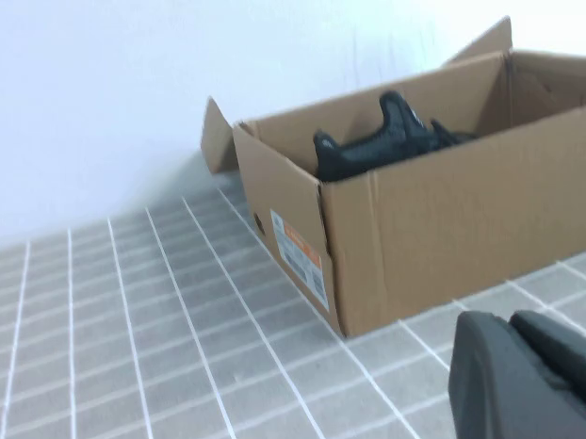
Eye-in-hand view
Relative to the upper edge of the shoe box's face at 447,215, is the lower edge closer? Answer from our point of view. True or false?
false
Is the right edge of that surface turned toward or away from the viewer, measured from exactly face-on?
away
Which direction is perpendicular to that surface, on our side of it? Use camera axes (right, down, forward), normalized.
[0.34, 0.39, -0.85]
